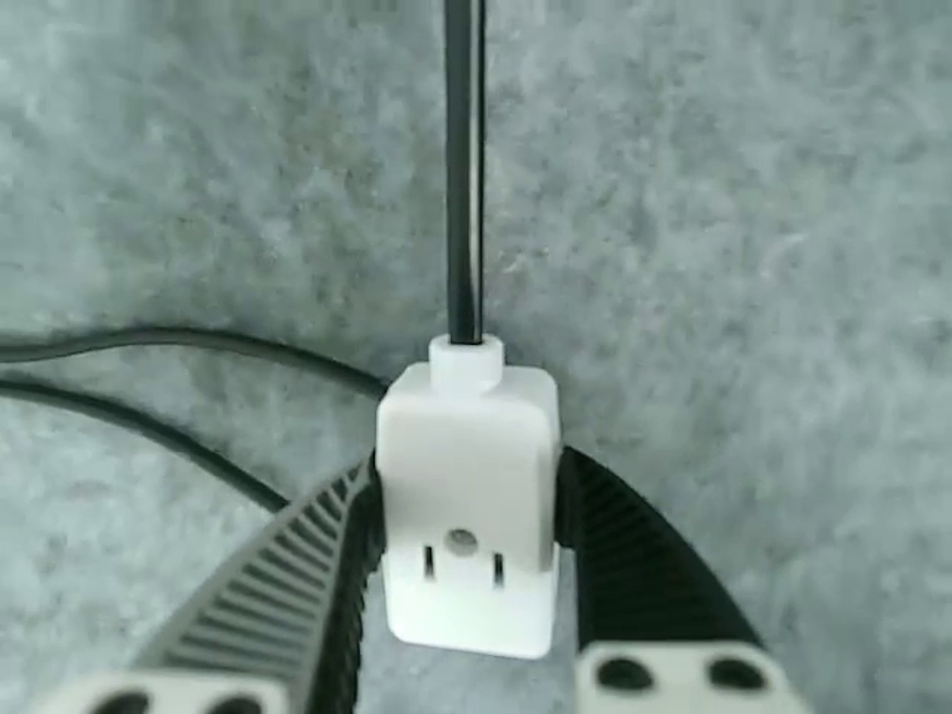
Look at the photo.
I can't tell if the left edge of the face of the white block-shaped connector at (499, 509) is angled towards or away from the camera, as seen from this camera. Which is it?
away
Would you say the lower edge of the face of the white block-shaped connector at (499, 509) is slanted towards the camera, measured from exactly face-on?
no
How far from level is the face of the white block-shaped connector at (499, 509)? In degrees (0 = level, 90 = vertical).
4 degrees
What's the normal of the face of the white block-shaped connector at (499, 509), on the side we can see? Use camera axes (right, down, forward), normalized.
x=-0.17, y=0.33, z=-0.93
